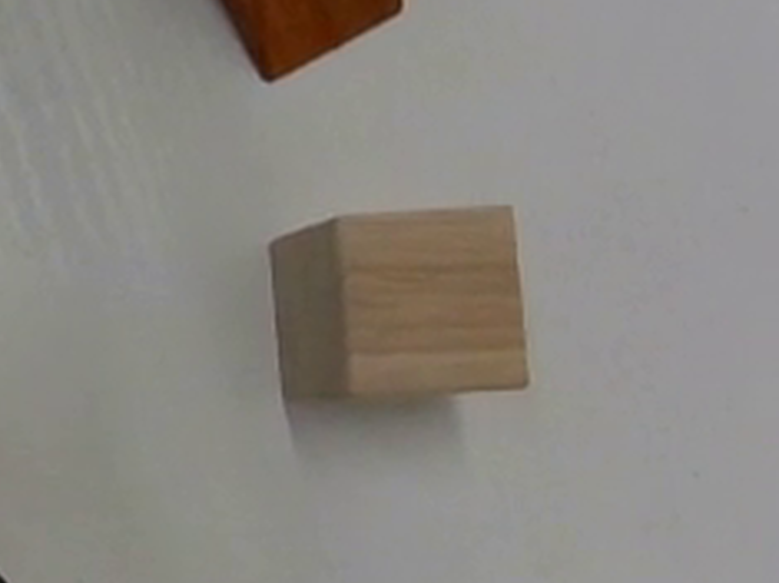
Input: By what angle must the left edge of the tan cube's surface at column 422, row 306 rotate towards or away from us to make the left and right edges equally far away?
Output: Turn it away from us by 25 deg
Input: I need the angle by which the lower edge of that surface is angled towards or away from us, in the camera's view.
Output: Towards us by 5 deg
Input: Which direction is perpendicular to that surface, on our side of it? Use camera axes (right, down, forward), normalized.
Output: x=0.40, y=-0.09, z=-0.91
